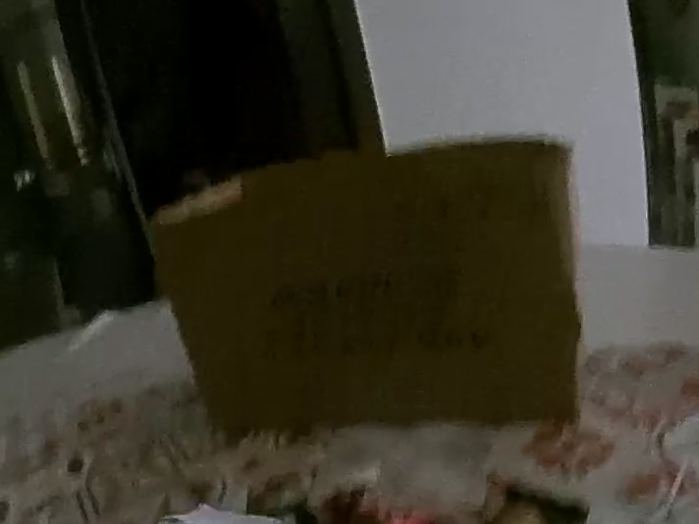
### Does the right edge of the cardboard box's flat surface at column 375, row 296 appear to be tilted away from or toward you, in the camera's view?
toward

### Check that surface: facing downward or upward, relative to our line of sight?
down

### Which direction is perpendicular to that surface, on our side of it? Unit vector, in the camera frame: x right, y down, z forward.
(-0.25, 0.31, -0.92)

